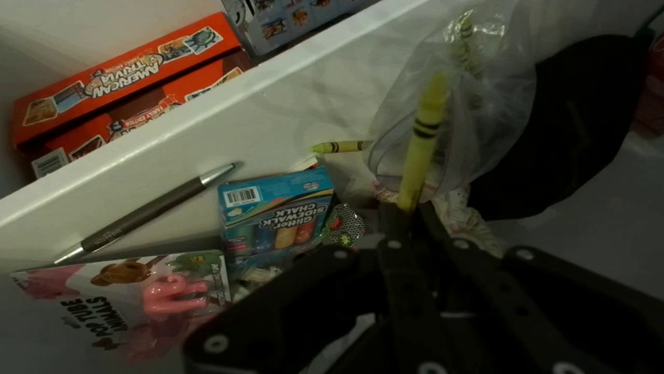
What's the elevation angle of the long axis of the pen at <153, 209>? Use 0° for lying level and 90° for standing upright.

0 degrees

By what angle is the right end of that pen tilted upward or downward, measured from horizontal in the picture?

29 degrees up

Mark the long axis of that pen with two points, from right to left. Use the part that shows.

<234, 164> and <55, 264>

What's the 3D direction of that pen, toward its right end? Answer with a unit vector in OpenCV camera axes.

[0.87, -0.50, 0.05]

